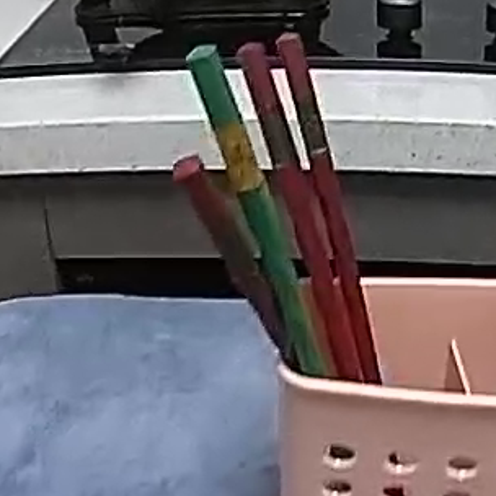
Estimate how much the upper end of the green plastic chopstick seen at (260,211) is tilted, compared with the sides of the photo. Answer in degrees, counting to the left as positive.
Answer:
20
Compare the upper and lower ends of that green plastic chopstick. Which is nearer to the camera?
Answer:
Upper
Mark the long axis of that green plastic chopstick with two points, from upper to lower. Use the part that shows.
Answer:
(197,46) and (319,378)
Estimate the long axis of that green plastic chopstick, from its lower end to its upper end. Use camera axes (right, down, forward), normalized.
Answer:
x=-0.31, y=-0.83, z=-0.46
